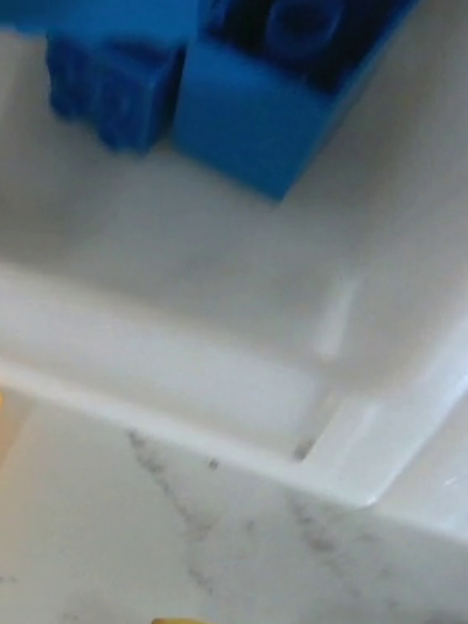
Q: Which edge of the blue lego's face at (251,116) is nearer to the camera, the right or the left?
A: Right.
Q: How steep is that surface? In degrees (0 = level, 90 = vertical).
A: 89 deg.
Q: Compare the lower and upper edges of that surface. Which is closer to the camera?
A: Upper.
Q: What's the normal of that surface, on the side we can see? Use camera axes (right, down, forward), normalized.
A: [-0.44, 0.83, -0.34]
